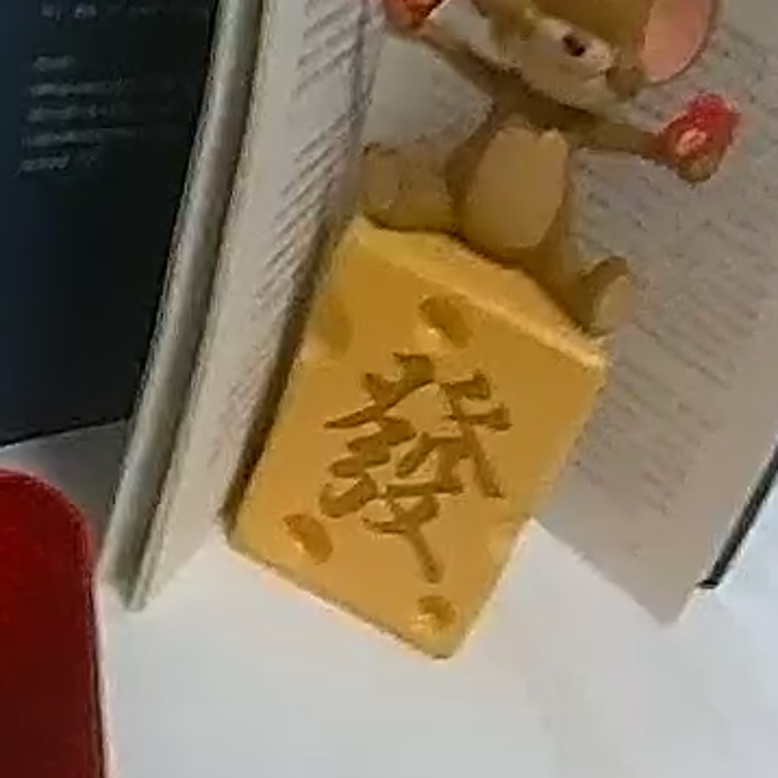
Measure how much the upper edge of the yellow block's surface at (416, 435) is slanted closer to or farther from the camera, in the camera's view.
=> 26° closer to the camera
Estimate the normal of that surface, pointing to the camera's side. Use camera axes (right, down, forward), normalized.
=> x=-0.14, y=0.40, z=-0.91
